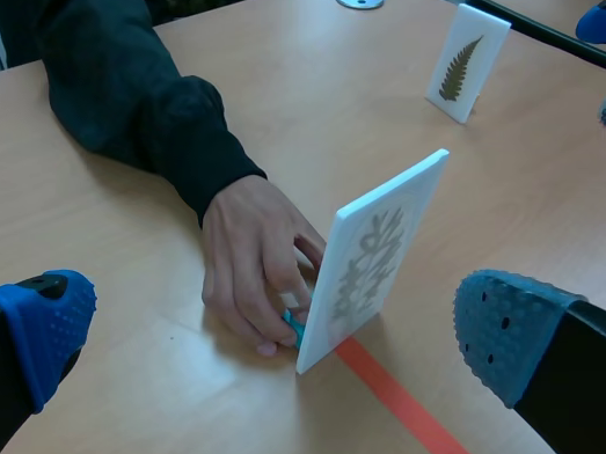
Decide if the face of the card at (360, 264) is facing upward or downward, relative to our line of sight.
down

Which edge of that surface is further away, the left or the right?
right

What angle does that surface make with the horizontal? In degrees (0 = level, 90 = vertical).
86°

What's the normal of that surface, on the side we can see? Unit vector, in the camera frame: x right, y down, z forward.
[0.68, 0.56, -0.47]

